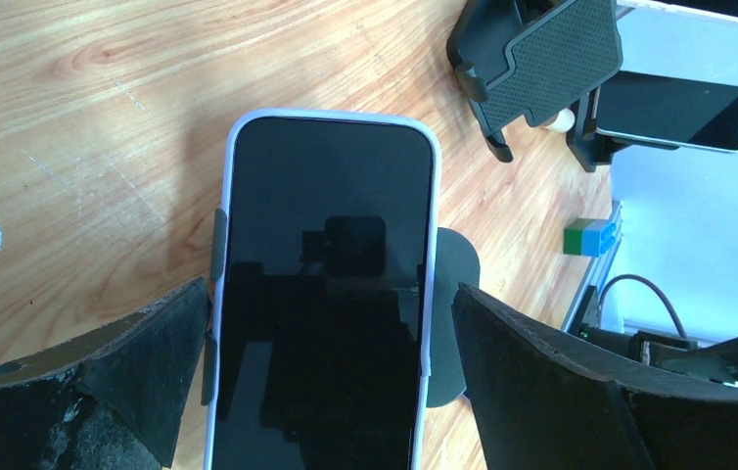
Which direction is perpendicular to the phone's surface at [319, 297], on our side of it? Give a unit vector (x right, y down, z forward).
[0.17, 0.04, -0.98]
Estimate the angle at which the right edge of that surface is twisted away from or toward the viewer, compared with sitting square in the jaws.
4 degrees away
